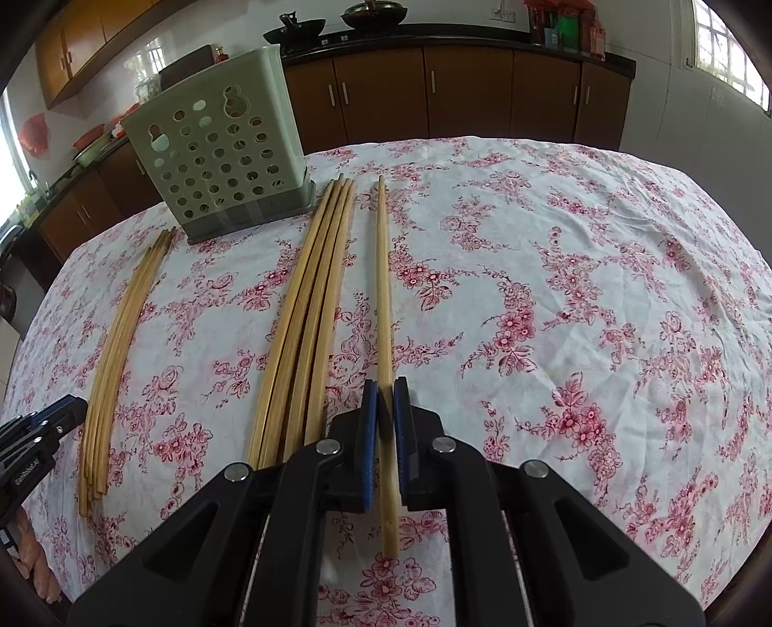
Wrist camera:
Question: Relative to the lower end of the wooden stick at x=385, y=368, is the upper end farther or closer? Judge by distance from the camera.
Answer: Farther.

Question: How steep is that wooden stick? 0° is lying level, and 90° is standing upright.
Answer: 0 degrees.

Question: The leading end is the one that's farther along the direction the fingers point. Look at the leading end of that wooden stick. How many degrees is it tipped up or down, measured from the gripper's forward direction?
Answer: Up by 38 degrees.

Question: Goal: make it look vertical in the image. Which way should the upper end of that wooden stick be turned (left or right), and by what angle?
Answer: Turn it right by 1 degree.

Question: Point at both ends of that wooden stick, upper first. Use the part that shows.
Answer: x=380, y=175 and x=390, y=557

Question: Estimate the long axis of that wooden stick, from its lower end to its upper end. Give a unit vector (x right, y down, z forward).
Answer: [-0.02, -0.79, 0.61]

